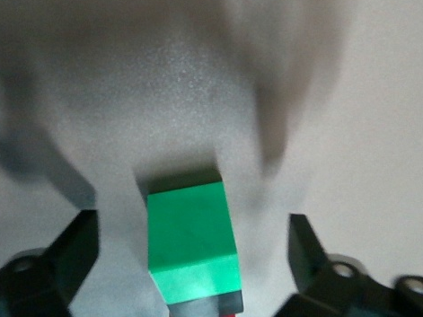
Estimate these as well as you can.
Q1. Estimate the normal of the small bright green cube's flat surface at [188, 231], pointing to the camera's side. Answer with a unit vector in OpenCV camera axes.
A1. x=-0.06, y=-0.63, z=-0.78

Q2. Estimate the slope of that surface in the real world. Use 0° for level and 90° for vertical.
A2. 89°

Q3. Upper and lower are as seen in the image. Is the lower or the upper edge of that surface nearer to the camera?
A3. Lower

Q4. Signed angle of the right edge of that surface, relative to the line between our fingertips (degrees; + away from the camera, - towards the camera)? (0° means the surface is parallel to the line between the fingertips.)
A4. -2

